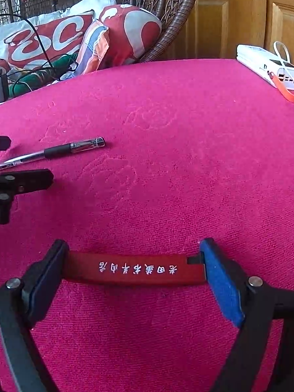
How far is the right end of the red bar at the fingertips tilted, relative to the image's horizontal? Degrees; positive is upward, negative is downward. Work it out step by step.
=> Ends: right (x=206, y=270); left (x=63, y=265)
Result: -2
